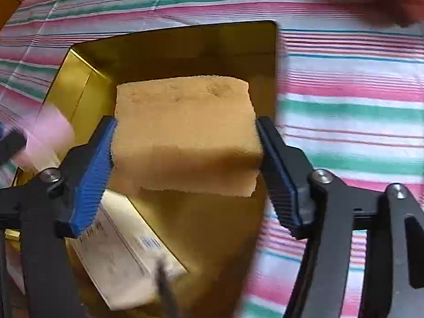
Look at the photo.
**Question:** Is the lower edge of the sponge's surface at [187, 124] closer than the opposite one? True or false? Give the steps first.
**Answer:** Normal (right, down, forward): (-0.04, -0.51, -0.86)
Result: true

